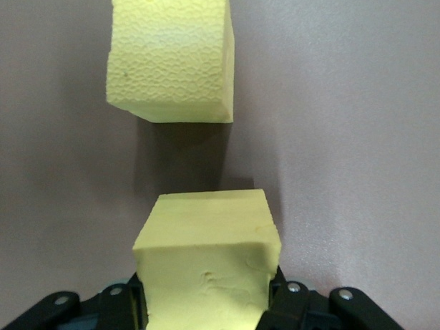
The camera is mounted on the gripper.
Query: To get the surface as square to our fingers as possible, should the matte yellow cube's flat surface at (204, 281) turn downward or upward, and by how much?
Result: Turn it 8 deg upward.
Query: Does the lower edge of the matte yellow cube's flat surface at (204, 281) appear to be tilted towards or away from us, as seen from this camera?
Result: Away from us.
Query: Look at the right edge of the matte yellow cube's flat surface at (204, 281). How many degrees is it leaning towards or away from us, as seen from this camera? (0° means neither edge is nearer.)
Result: 3 deg towards us.
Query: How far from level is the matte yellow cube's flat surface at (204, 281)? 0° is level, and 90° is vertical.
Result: 17 deg.
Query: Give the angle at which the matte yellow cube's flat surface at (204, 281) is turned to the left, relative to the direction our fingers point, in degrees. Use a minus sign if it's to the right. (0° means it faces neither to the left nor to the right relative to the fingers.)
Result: -1
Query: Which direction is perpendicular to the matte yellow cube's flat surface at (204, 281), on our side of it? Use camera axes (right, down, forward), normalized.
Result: x=0.00, y=0.27, z=-0.96
